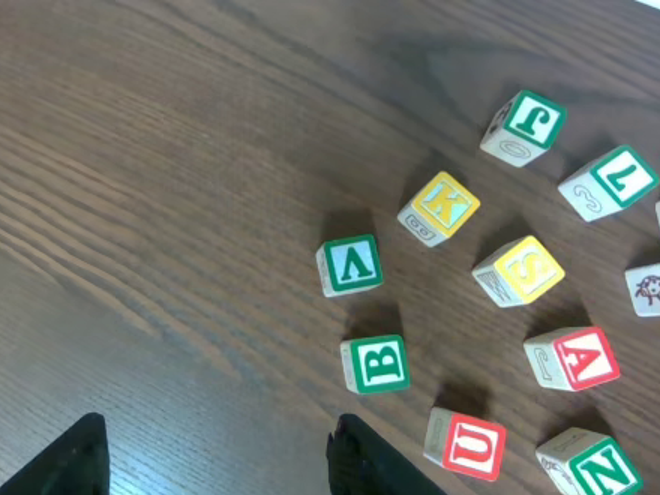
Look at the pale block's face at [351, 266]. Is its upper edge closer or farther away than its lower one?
Farther away.
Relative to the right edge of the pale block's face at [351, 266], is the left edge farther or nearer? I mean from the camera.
Nearer.
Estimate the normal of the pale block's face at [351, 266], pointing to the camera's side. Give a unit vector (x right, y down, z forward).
[0.17, -0.19, -0.97]
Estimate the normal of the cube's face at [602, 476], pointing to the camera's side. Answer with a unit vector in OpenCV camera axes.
[0.15, -0.20, -0.97]
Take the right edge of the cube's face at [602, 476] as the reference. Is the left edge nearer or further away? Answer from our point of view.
Nearer.
